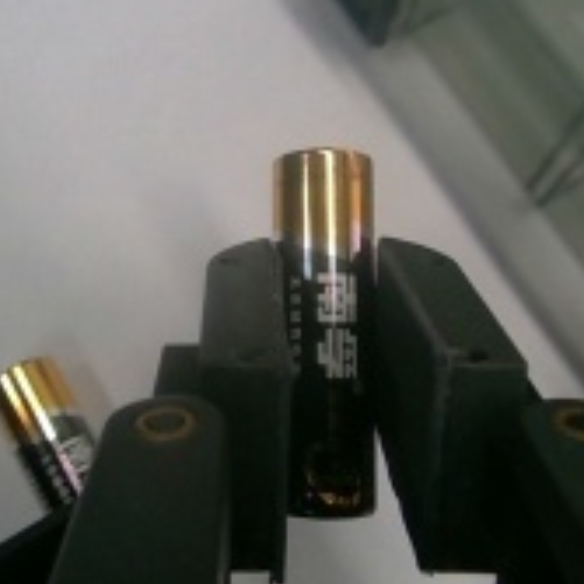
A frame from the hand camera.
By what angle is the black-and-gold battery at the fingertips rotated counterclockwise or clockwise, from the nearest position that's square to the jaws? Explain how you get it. Ends: upper [324, 148]; lower [336, 516]
Axis, lower to upper (right, down, forward): x=-0.02, y=-0.99, z=0.12
Fingers: x=-0.05, y=-0.32, z=0.95
Result: 1° counterclockwise.
